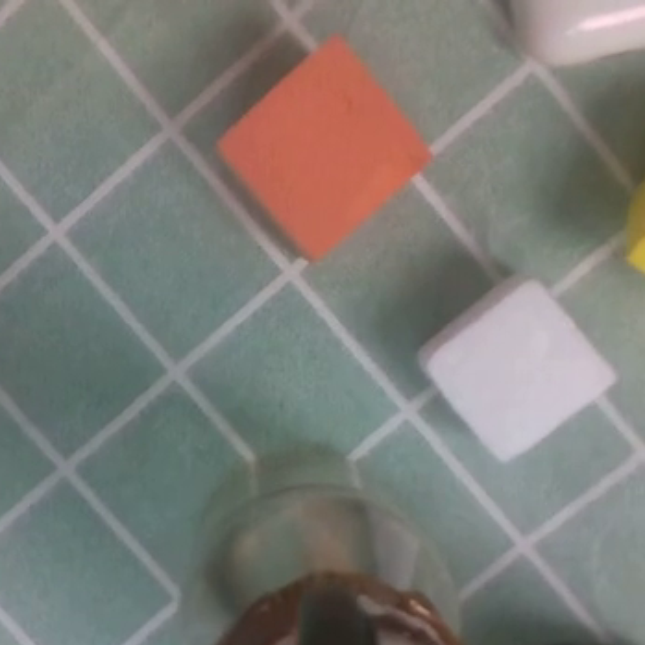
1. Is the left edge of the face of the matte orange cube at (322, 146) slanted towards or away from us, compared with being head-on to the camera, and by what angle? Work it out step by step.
Normal (right, down, forward): (0.06, 0.07, -1.00)
Result: 4° towards.
